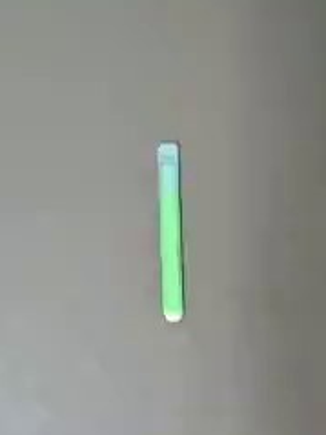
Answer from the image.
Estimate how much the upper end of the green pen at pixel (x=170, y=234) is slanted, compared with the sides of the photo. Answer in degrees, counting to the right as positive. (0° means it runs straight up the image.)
-2

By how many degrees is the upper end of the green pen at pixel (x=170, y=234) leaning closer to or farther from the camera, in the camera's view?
Farther by 4°.

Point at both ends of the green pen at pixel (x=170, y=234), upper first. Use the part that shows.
(x=168, y=142) and (x=173, y=321)

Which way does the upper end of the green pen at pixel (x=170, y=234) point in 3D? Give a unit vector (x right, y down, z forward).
(-0.03, -1.00, 0.09)

